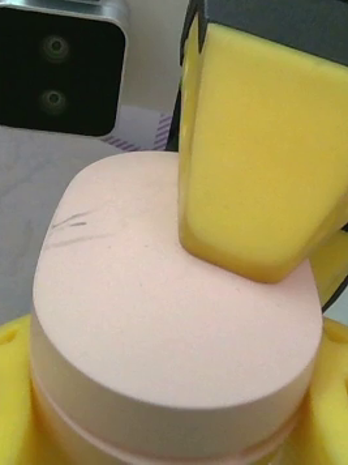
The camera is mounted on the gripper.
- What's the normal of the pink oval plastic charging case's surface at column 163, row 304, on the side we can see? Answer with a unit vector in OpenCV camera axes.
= x=0.12, y=-0.78, z=-0.62
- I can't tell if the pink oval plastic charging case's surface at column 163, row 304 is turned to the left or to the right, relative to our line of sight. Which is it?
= right
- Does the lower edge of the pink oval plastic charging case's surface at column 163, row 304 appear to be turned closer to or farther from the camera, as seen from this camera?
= closer
